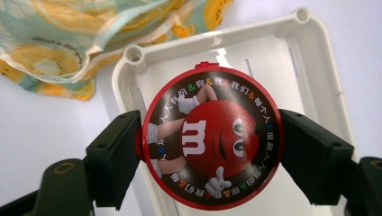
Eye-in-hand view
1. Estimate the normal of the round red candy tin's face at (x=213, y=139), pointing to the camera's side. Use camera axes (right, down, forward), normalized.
(0.02, 0.00, -1.00)
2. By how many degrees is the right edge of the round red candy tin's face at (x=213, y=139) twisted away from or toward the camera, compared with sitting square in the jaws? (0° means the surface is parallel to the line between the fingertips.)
Away from the camera by 1 degree
